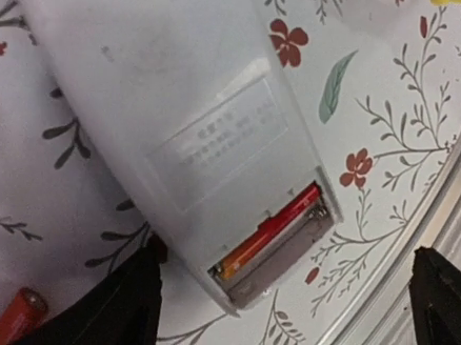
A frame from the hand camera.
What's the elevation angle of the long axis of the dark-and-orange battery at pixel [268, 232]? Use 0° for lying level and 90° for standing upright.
1 deg
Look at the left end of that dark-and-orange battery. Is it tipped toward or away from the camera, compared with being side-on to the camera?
toward the camera
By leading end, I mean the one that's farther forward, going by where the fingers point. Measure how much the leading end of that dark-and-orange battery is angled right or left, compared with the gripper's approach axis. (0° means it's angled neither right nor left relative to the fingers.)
47 deg right
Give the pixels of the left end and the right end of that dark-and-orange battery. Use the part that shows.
[216, 275] and [319, 187]
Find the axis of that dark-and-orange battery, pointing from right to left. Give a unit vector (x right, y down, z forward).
(-0.77, 0.58, -0.25)
